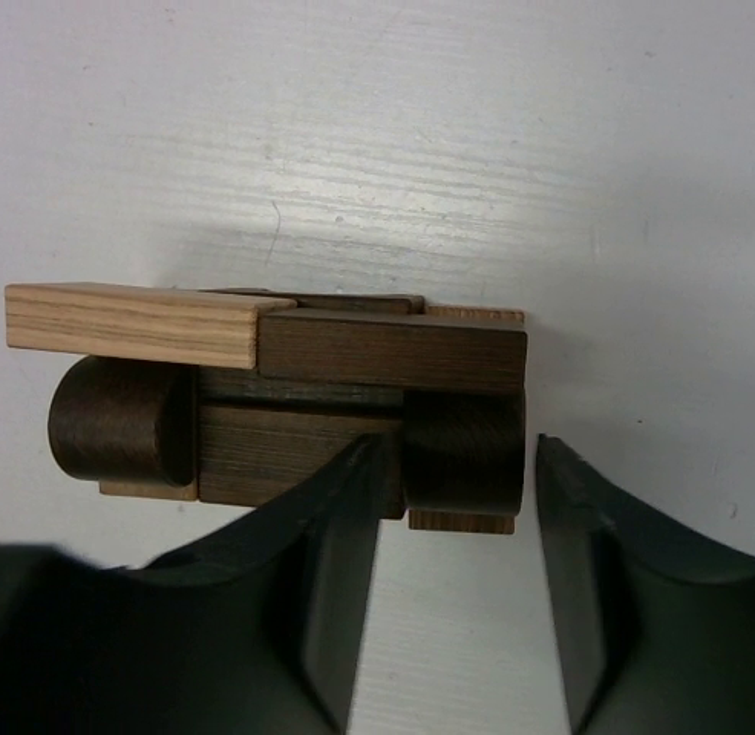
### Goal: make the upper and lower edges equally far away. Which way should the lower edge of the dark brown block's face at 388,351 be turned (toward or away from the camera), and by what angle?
turn it toward the camera by 6°

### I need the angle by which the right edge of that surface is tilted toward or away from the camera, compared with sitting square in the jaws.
toward the camera by 2°

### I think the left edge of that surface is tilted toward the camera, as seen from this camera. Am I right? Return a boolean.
false

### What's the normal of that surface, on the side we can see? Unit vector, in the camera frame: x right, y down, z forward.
[-0.19, 0.13, -0.97]

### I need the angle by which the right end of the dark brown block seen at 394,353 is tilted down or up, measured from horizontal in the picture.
down by 4°

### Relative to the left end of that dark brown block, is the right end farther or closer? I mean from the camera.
closer

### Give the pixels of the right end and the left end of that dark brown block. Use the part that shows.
524,362 and 258,343

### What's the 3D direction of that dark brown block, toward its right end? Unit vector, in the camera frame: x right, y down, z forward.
[0.98, 0.07, -0.18]

